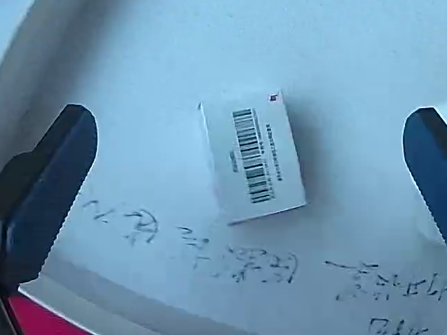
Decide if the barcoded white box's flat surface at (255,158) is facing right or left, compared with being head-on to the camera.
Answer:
right
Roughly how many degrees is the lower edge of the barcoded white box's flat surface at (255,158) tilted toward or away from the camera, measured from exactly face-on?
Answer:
0 degrees
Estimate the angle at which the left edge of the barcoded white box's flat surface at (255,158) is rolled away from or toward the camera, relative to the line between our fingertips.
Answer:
toward by 9 degrees
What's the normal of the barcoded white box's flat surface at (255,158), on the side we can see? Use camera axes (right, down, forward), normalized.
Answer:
(0.12, 0.03, -0.99)
